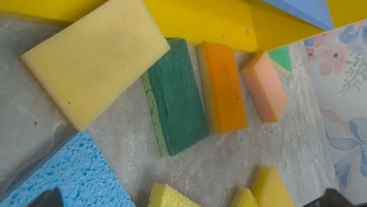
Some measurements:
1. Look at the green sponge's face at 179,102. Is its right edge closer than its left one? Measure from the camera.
No
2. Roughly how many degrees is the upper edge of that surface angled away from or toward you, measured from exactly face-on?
Away by 13°
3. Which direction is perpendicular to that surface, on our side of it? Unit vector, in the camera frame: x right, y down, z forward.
[0.71, -0.16, -0.68]
